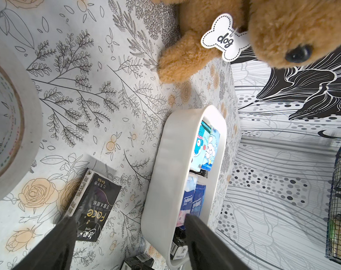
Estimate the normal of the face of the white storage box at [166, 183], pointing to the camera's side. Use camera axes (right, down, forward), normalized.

(-0.62, -0.27, -0.74)

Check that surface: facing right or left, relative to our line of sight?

Left.

